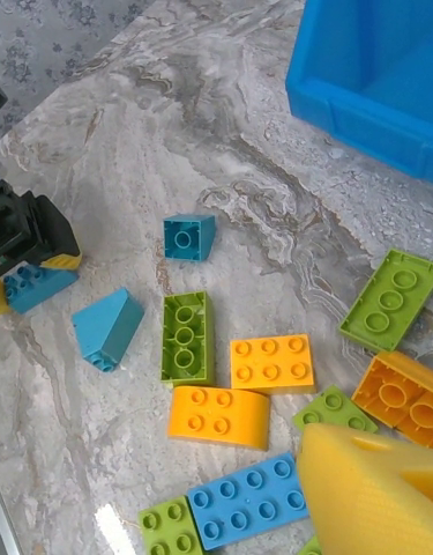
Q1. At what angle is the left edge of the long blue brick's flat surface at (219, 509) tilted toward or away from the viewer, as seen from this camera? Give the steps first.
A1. Normal (right, down, forward): [-0.27, -0.48, -0.84]
Result: 15 degrees away from the viewer

